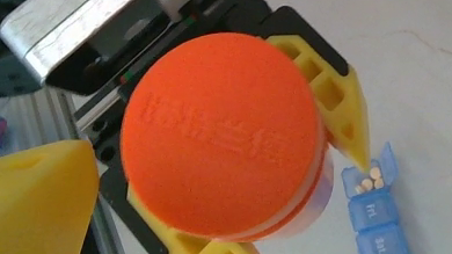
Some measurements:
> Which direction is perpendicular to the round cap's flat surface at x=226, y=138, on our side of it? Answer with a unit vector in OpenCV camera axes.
[-0.14, -0.14, -0.98]
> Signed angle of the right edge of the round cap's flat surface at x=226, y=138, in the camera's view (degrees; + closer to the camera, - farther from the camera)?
8
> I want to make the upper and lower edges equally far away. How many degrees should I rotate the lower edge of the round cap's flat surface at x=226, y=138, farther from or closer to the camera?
Turn it farther from the camera by 7 degrees
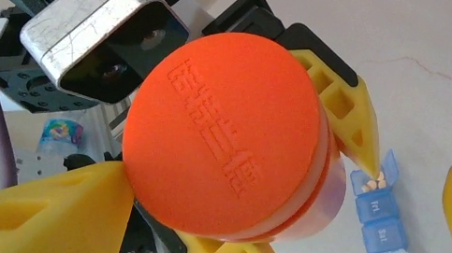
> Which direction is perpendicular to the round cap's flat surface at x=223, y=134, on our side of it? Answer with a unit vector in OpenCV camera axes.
[-0.28, -0.19, -0.94]
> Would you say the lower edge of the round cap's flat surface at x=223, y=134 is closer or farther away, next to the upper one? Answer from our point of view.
Closer
